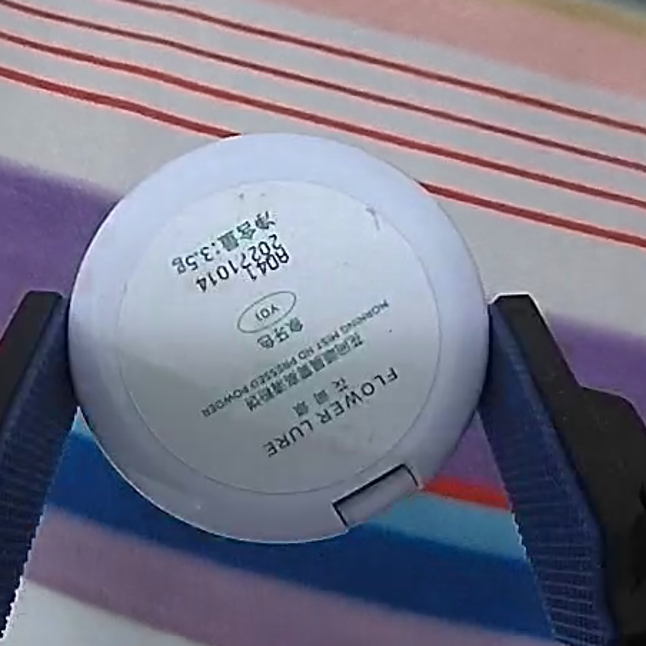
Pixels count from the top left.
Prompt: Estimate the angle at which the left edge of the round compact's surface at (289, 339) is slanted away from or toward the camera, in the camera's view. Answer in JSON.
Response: {"direction": "toward", "degrees": 4}

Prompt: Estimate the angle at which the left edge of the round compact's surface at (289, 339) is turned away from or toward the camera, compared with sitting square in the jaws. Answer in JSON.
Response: {"direction": "toward", "degrees": 2}

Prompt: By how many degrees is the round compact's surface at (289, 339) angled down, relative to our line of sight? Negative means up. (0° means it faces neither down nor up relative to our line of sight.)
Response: -6

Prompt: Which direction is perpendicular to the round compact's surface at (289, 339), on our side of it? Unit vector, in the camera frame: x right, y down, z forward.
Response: (0.10, -0.13, -0.99)

